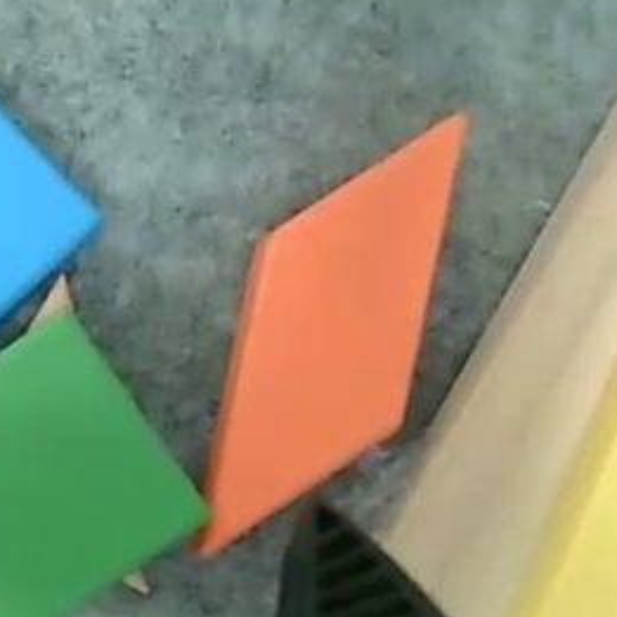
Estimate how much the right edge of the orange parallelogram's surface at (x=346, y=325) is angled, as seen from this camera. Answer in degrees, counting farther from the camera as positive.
17
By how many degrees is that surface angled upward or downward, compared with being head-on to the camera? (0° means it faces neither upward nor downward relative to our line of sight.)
2 deg up
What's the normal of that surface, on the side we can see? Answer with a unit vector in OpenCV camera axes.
[0.26, -0.05, -0.96]
